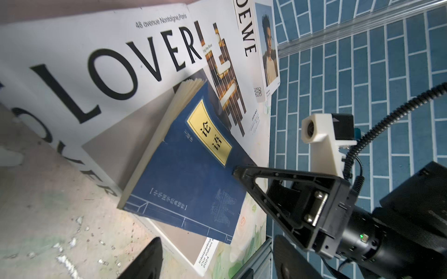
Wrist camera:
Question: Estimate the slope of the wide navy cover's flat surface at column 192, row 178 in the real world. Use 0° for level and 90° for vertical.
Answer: 7°

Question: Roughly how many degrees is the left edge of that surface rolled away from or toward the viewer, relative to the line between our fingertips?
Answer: 49° toward

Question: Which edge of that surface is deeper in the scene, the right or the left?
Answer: right

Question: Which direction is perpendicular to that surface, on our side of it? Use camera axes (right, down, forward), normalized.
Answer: [0.79, 0.04, -0.61]

